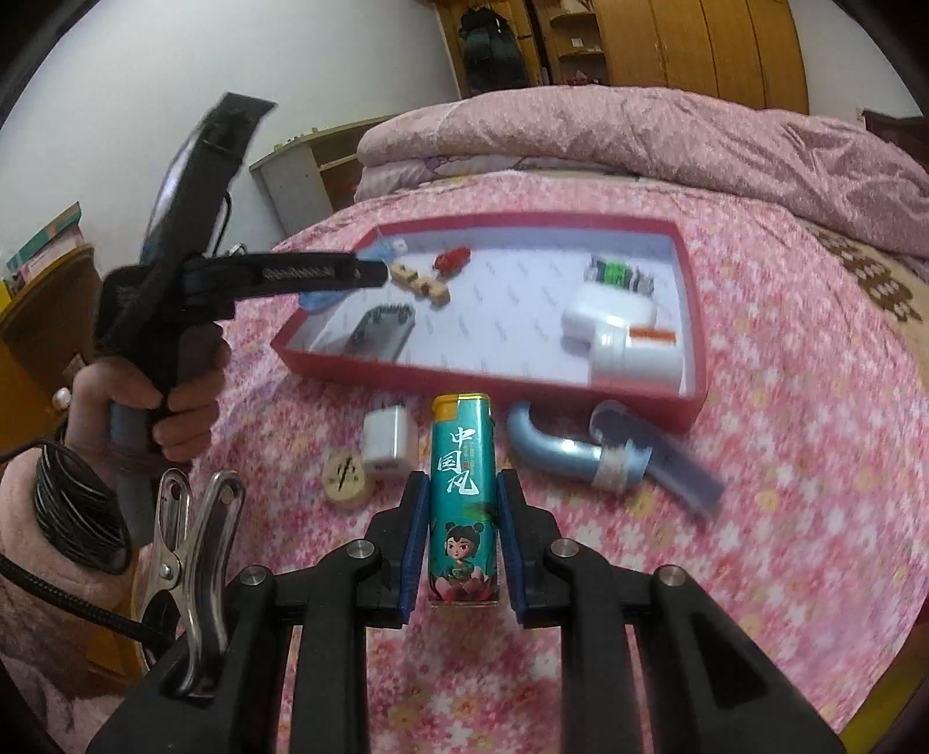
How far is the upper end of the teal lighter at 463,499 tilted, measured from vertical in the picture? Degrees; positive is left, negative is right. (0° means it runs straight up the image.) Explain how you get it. Ends: upper 462,393; lower 463,603
Result: 0
